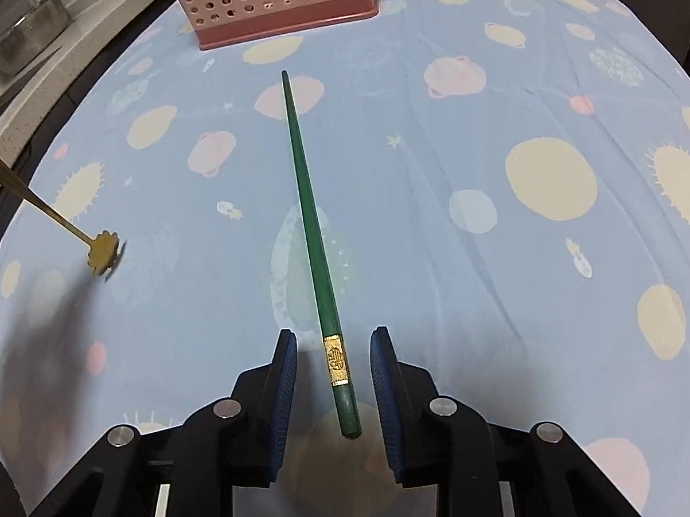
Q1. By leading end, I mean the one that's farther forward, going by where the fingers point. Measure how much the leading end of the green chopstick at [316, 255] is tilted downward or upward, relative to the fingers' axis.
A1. 44° up

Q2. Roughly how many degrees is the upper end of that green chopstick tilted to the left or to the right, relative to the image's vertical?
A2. 11° left

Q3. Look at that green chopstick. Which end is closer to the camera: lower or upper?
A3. lower

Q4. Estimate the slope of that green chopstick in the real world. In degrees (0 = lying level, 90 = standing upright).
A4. 1°

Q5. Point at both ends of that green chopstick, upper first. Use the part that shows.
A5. [283, 70] and [352, 439]

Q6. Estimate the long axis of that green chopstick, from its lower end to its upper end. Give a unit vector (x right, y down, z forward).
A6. x=-0.20, y=-0.85, z=0.49

